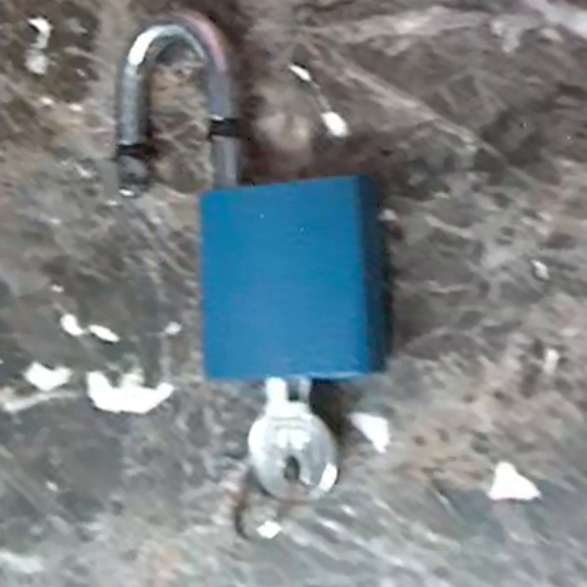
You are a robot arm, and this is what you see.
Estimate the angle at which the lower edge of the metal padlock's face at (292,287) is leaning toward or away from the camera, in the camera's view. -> Away by 2°.
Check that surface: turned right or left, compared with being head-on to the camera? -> Left.
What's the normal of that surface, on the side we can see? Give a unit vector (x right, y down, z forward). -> (-0.49, 0.04, -0.87)
